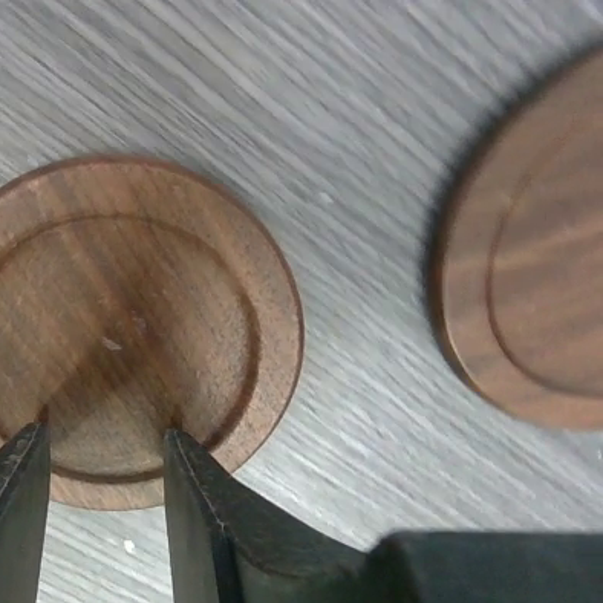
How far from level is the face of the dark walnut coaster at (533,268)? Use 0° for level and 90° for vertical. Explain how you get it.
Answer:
Normal (right, down, forward): [0.28, 0.28, -0.92]
Up: [0.25, 0.31, -0.92]
Result: 2 deg.
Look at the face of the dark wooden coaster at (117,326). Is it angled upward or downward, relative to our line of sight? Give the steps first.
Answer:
Normal (right, down, forward): [0.26, 0.34, -0.91]
Result: Downward.
